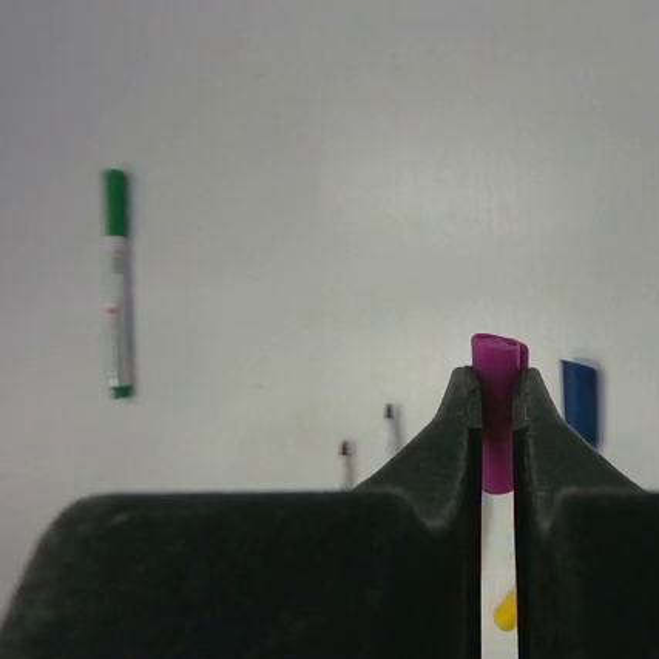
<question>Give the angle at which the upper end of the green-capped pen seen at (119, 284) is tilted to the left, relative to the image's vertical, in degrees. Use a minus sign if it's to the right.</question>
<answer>1</answer>
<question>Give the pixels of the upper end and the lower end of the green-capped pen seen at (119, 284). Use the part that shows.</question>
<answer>(116, 170) and (122, 397)</answer>
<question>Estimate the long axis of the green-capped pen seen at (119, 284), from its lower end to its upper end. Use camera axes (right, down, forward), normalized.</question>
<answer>(-0.05, -1.00, 0.05)</answer>
